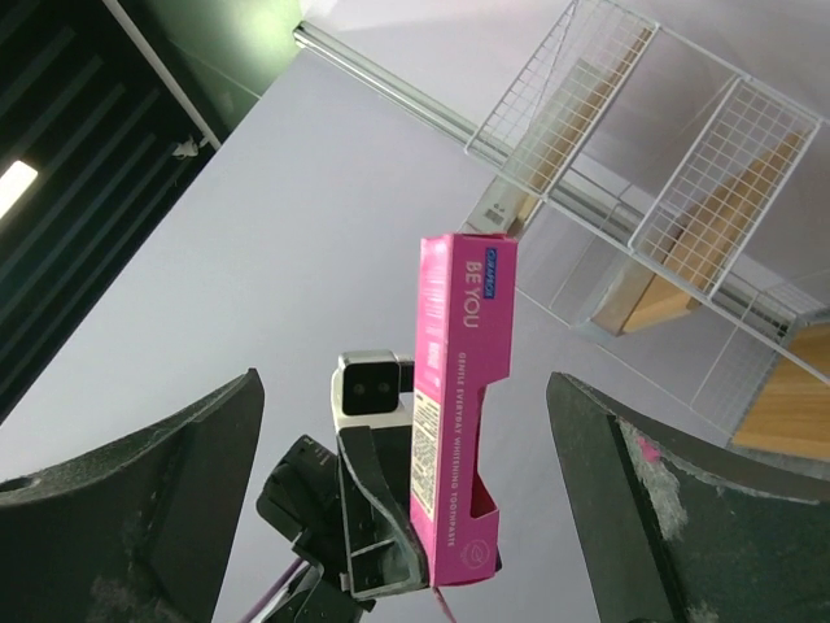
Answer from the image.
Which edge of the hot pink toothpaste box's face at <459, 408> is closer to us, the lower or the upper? Upper
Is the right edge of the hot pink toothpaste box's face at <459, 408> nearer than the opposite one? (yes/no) No
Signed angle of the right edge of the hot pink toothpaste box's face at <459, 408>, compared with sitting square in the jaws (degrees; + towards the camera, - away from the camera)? -11
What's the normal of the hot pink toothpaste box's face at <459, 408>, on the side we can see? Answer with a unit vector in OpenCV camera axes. (0.20, 0.12, -0.97)
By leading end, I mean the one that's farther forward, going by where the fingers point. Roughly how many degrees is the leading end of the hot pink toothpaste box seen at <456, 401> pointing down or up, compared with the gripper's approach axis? 47 degrees up
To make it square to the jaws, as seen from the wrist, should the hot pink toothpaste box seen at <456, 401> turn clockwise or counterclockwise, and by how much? Turn it 4 degrees counterclockwise
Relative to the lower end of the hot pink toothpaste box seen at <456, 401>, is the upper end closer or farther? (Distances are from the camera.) Closer
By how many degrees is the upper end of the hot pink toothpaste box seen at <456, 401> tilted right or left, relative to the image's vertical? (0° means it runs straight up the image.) 3 degrees right
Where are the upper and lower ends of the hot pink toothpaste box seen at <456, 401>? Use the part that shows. <465, 234> and <446, 587>
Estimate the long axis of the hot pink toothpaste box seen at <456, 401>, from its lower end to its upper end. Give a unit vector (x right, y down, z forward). (0.04, -0.99, -0.11)
